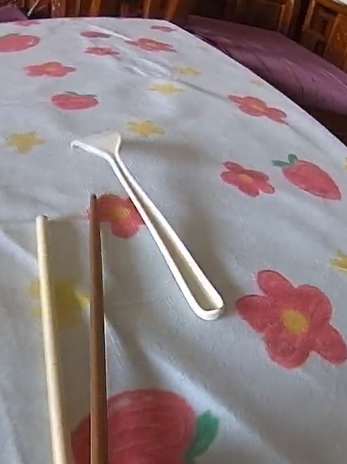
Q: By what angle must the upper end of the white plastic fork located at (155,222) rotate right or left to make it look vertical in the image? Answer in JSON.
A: {"turn": "right", "degrees": 33}
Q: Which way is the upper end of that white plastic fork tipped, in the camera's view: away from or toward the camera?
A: away
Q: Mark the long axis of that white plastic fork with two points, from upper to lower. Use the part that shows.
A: (91,129) and (213,319)
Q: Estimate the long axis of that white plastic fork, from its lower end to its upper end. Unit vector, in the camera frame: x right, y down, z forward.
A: [-0.41, -0.66, 0.62]
